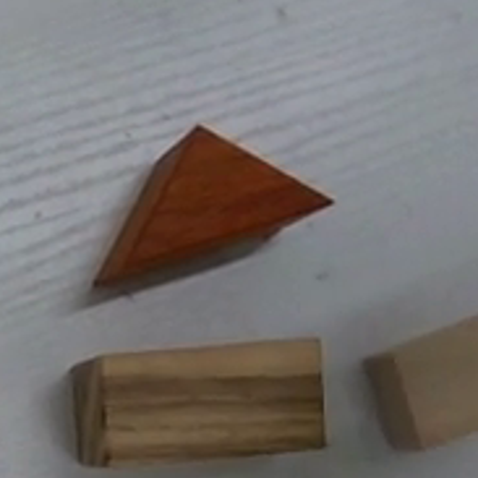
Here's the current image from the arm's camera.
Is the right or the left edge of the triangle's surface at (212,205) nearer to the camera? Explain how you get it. Normal (right, down, forward): [0.40, -0.15, -0.91]
Result: The left edge.
